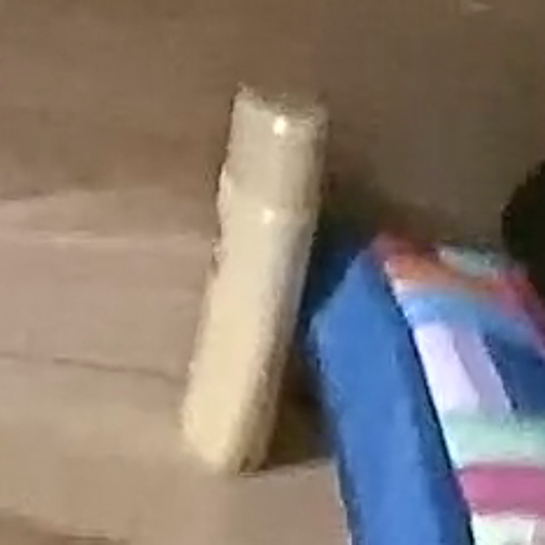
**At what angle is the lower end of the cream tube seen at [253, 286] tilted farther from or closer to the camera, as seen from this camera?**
Farther from the camera by 25°

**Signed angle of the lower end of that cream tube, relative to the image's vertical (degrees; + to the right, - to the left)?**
-9

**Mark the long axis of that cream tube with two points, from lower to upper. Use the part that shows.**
[219, 477] and [277, 93]

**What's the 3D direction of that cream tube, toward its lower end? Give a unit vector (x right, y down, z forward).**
[-0.16, 0.90, 0.40]

